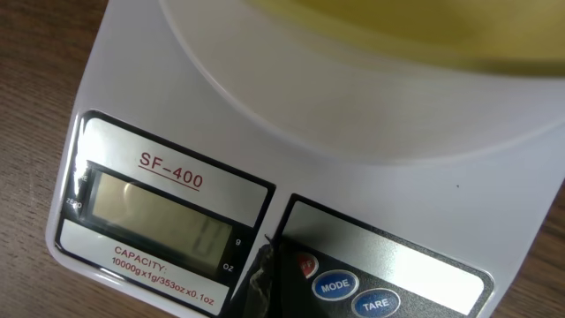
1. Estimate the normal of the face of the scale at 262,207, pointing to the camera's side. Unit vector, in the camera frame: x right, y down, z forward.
[-0.12, 0.14, -0.98]
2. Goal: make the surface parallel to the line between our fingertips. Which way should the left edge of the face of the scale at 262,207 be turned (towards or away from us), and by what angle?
Turn it 7 degrees towards us
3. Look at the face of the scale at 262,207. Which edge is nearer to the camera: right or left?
Right
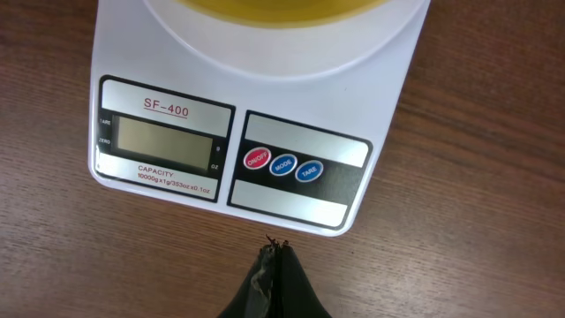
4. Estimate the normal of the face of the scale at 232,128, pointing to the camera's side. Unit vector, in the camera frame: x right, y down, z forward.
[-0.01, 0.31, -0.95]
